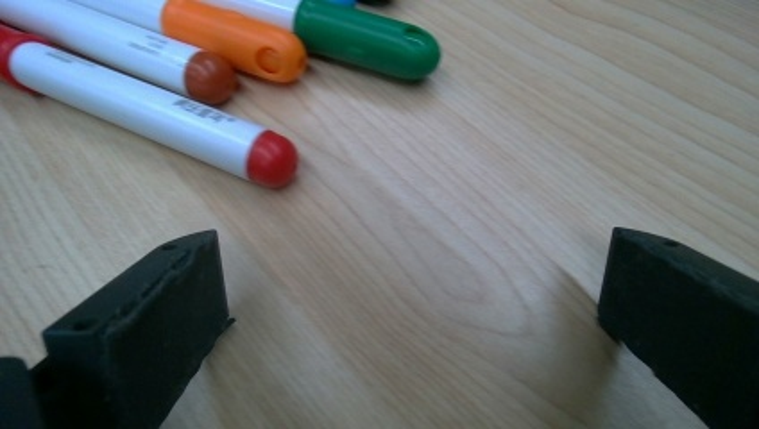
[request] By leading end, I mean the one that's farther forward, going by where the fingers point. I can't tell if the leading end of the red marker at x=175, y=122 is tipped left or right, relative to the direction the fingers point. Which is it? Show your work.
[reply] Ends: left x=1, y=50; right x=295, y=172
Axis, right to left (right, down, forward): x=-0.91, y=-0.38, z=0.17
Fingers: x=-0.01, y=-0.31, z=0.95
Result: Left
